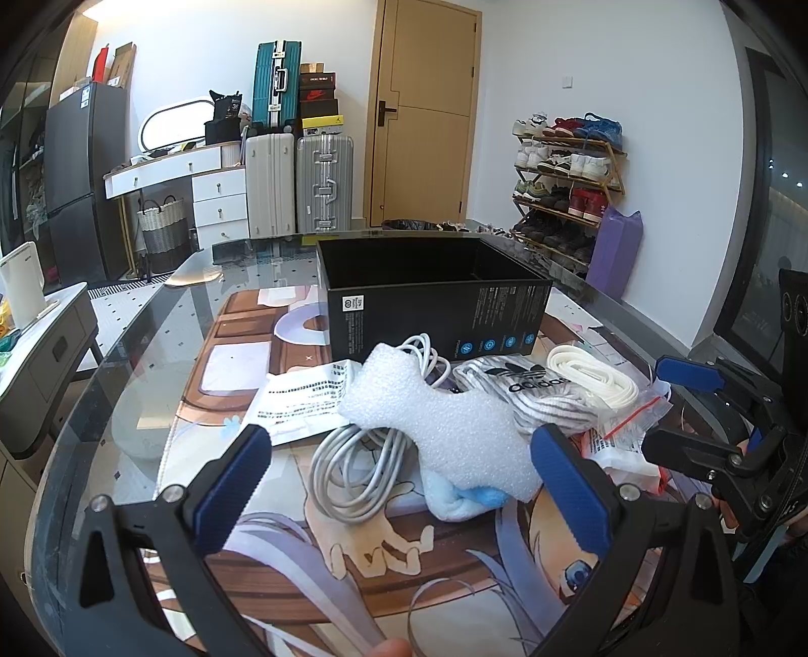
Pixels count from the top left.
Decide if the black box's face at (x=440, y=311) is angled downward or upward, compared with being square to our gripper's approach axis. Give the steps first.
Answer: Normal (right, down, forward): [0.31, 0.49, -0.82]
Fingers: [-0.02, -0.24, 0.97]
Result: down
